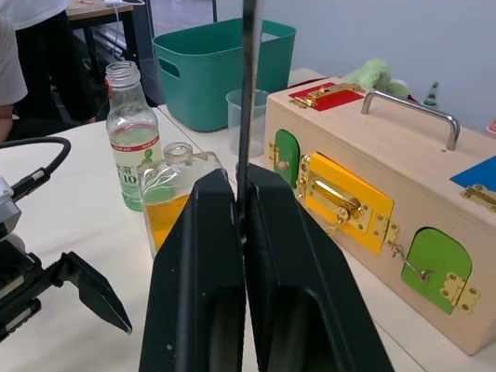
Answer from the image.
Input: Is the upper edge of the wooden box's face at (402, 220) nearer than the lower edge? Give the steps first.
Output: Normal (right, down, forward): [-0.86, 0.25, -0.44]
Result: yes
